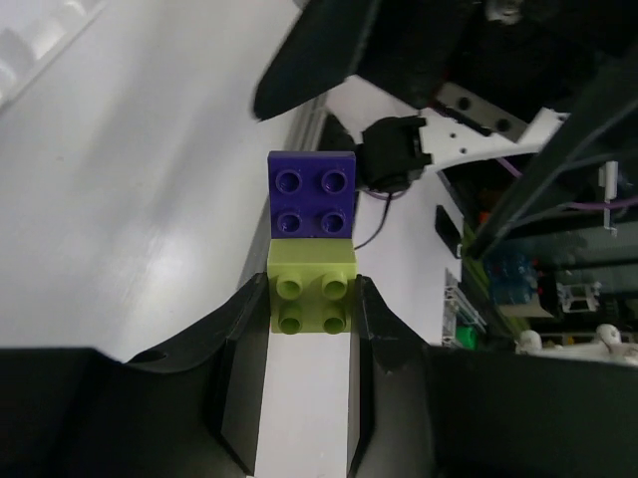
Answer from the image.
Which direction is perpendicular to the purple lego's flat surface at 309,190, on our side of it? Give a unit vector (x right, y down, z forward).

(0.05, 0.36, -0.93)

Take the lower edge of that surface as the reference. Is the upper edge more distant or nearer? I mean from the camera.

Nearer

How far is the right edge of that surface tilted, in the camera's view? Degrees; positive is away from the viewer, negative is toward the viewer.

2

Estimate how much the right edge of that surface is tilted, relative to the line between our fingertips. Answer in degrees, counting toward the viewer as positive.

-3

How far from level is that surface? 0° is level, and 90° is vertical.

58 degrees

